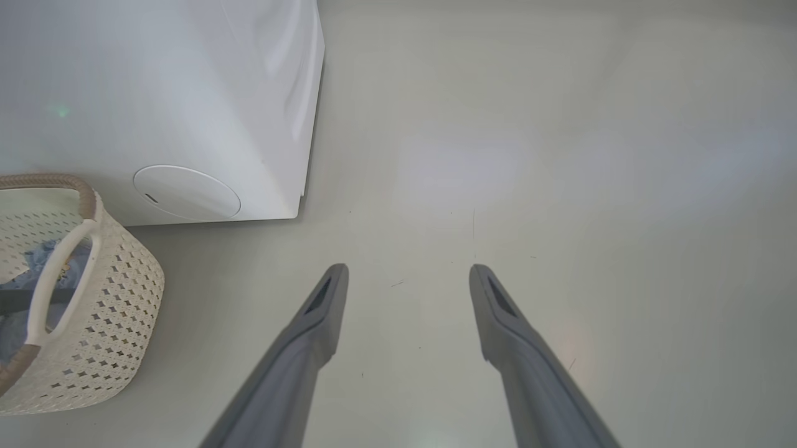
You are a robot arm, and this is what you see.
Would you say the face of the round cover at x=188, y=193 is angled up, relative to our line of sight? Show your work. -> Normal (right, down, forward): [0.04, 0.86, -0.51]
Result: No
